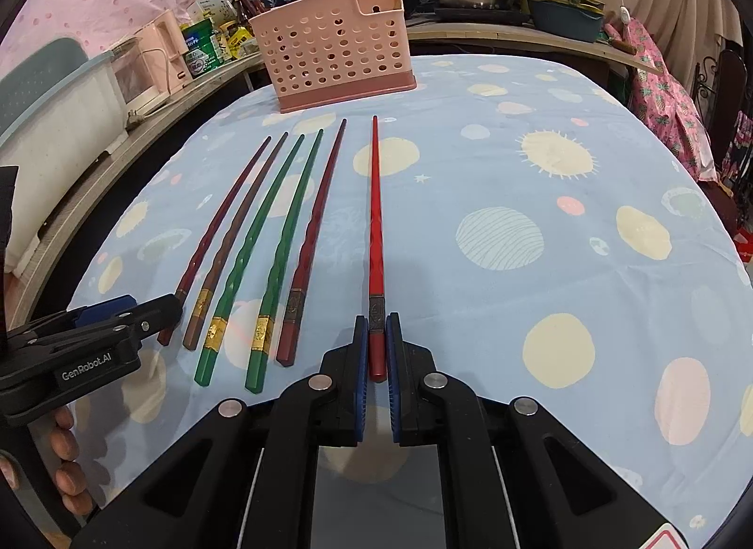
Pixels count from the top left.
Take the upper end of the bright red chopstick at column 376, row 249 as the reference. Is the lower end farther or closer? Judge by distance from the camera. Closer
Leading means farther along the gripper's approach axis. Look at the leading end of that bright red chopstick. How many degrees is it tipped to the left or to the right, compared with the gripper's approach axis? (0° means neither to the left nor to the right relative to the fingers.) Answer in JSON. {"direction": "left", "degrees": 1}
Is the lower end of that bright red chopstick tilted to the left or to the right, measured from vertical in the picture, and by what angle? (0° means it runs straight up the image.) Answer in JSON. {"direction": "right", "degrees": 1}
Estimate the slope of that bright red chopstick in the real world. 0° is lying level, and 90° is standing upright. 0°
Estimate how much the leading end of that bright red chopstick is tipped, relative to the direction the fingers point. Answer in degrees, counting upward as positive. 35
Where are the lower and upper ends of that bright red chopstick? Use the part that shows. column 377, row 383 and column 374, row 115
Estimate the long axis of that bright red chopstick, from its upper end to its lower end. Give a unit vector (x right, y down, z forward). (0.01, 0.81, -0.59)
